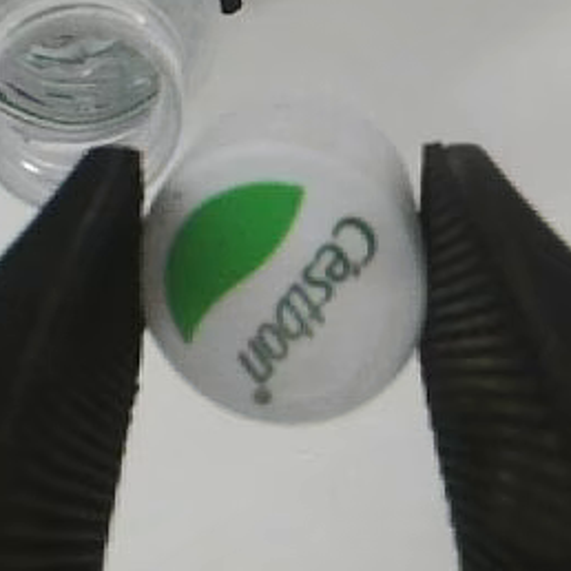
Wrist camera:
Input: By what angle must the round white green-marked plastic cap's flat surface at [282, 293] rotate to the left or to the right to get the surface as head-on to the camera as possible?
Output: turn it right by 3°
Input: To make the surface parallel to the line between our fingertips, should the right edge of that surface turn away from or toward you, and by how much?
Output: turn it away from me by 4°
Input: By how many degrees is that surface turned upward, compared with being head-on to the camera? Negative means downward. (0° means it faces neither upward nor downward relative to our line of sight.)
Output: -22
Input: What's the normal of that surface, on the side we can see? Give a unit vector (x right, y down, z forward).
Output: (-0.05, 0.37, -0.93)
